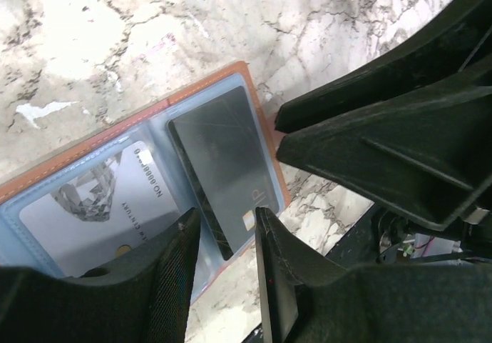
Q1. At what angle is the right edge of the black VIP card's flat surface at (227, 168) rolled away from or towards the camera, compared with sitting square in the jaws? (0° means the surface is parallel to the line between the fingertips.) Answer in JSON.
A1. {"direction": "away", "degrees": 44}

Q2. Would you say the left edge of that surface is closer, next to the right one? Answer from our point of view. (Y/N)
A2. Y

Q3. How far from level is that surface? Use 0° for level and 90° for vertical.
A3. 1 deg

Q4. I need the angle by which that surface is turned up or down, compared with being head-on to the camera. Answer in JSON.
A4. {"direction": "down", "degrees": 6}

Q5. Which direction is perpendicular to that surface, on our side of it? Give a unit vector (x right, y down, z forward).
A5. (0.71, 0.09, -0.70)

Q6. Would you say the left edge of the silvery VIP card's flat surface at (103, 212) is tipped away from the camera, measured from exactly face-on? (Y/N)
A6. N

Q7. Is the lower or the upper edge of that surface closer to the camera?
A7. upper

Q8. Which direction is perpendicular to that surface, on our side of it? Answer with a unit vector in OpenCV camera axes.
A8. (0.71, 0.10, -0.70)

